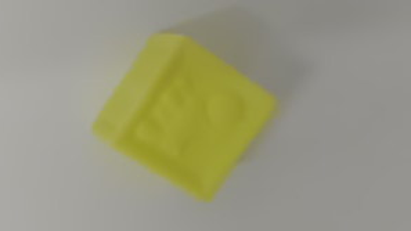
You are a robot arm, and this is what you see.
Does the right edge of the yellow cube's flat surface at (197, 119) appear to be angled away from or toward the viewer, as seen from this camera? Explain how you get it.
Normal (right, down, forward): (0.29, 0.12, -0.95)
Result: Away.
